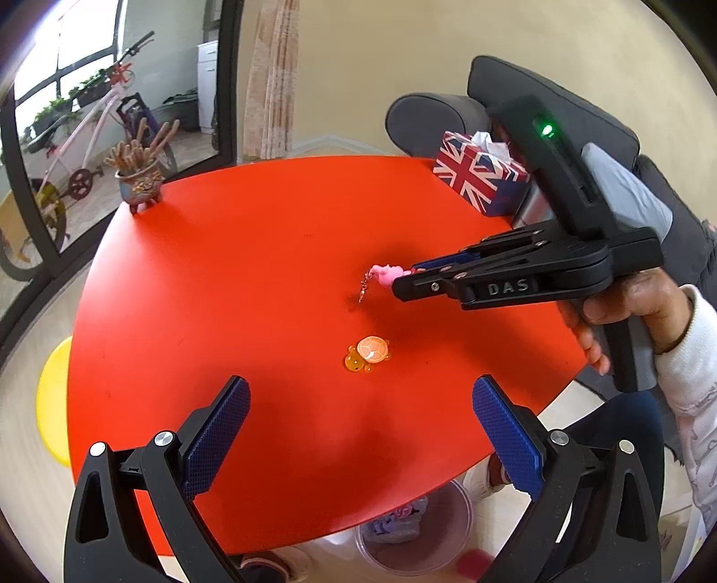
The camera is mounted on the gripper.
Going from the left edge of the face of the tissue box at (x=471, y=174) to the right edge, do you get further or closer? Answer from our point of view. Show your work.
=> Normal (right, down, forward): (-0.90, 0.24, -0.37)
Result: closer
